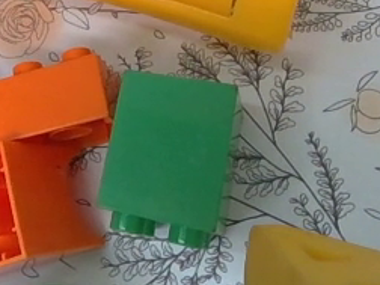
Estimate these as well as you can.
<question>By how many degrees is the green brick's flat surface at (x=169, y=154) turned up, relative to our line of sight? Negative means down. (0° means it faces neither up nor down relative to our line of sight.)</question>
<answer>8</answer>
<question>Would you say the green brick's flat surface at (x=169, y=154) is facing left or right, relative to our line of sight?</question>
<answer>left</answer>
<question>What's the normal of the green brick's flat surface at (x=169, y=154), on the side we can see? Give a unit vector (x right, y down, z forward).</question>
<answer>x=-0.11, y=-0.16, z=-0.98</answer>
